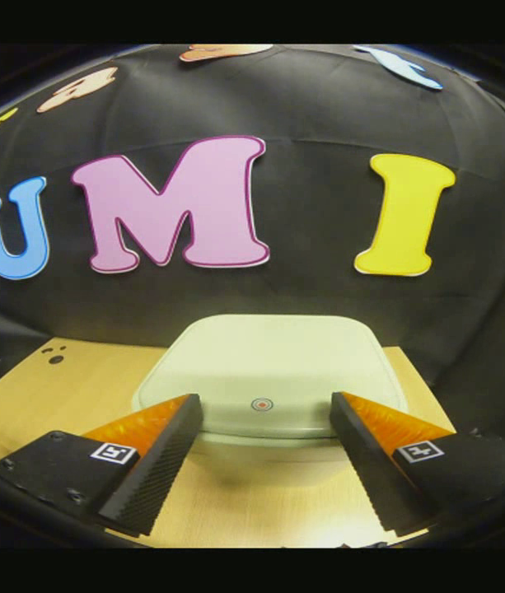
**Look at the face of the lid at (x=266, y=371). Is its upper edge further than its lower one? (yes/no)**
yes

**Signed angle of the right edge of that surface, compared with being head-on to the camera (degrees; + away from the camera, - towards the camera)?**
-1

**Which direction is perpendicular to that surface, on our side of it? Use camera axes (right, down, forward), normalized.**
(-0.03, -0.94, -0.34)

